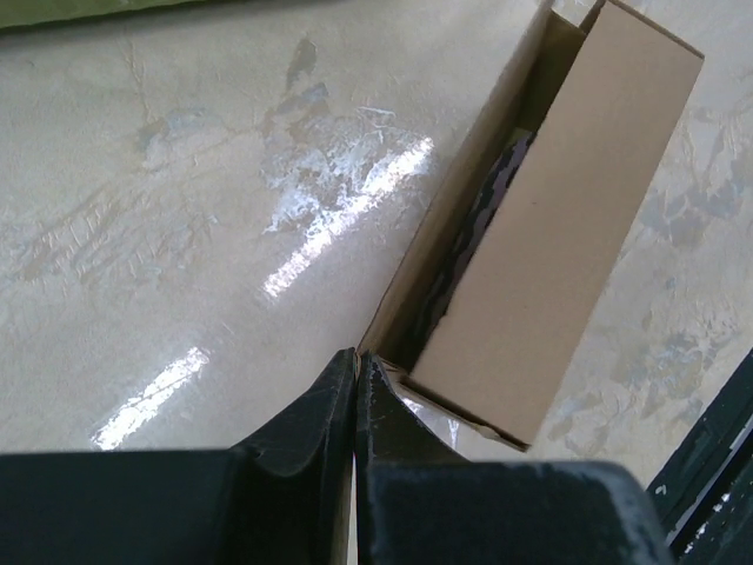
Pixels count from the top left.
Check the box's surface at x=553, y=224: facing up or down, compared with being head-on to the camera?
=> up
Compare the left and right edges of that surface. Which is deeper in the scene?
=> right
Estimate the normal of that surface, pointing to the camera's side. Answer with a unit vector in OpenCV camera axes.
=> x=0.12, y=-0.13, z=-0.98
